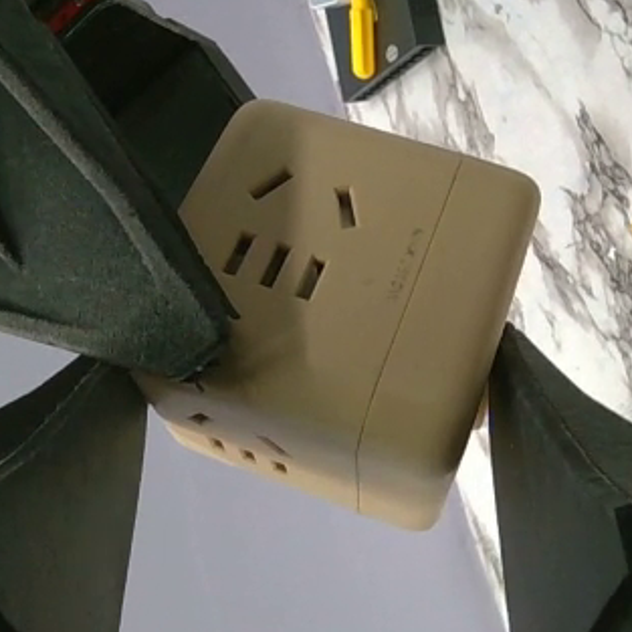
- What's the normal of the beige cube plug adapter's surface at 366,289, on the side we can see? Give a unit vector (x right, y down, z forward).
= [-0.13, -0.33, -0.93]
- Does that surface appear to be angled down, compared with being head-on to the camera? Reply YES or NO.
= NO
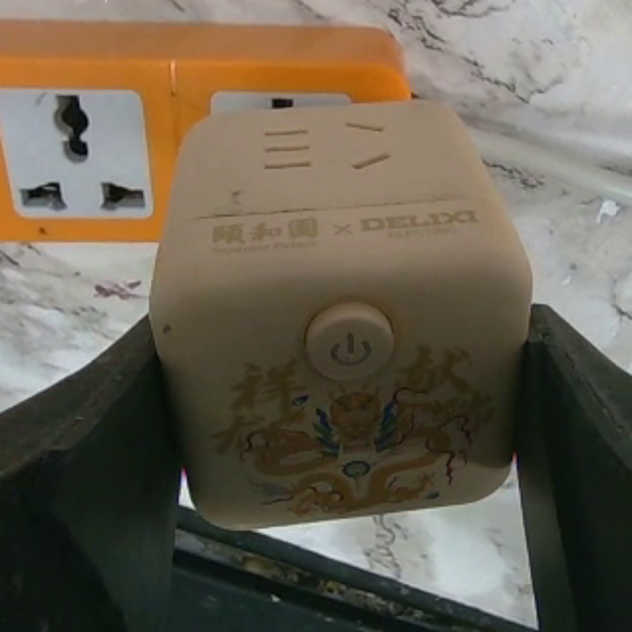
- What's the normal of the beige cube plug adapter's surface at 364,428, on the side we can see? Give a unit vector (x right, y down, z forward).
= [0.04, 0.56, -0.83]
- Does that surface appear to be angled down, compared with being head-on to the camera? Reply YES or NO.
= YES
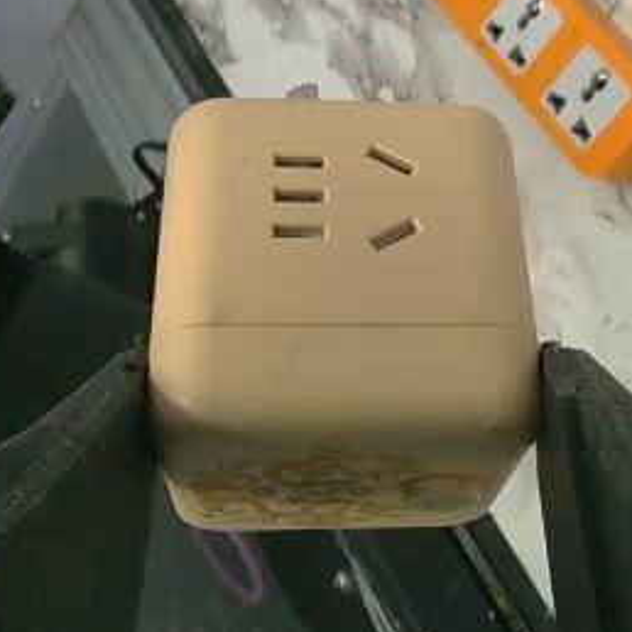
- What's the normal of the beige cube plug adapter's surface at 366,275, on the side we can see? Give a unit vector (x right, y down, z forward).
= [0.00, -0.39, -0.92]
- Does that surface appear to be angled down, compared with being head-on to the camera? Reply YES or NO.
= NO
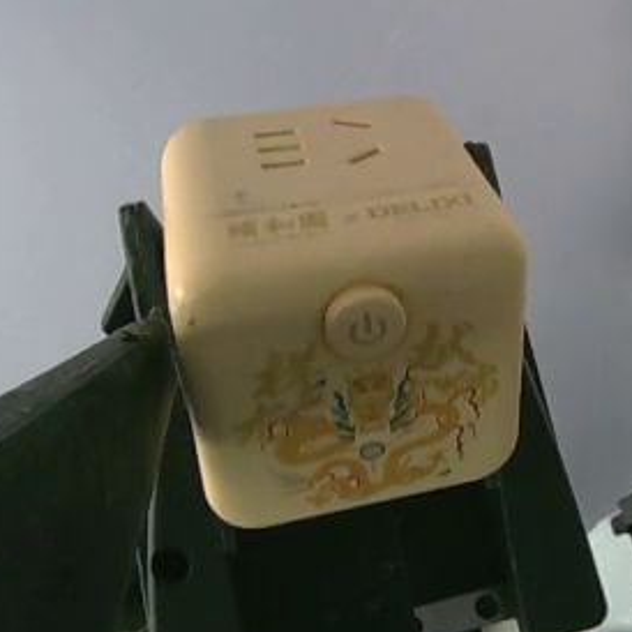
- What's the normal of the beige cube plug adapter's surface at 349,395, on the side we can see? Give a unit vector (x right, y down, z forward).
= [0.15, 0.60, -0.78]
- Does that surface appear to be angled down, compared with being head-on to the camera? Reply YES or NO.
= YES
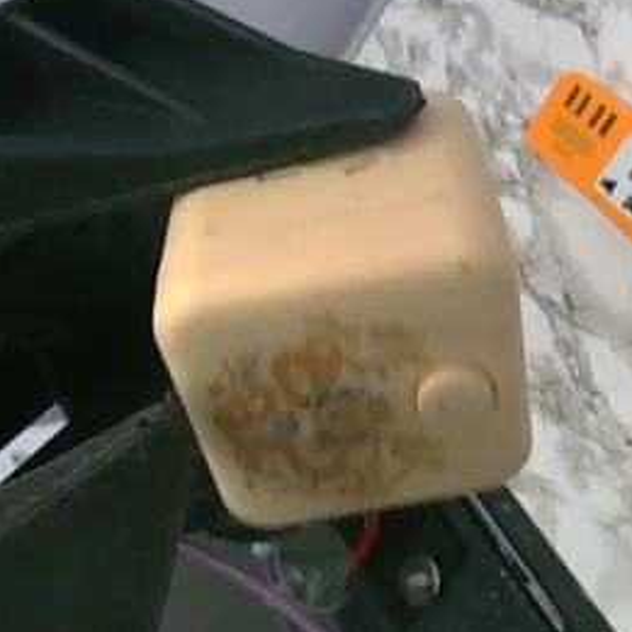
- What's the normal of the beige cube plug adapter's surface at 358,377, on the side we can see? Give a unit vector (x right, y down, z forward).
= [-0.02, 0.62, -0.79]
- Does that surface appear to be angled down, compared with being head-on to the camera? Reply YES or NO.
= YES
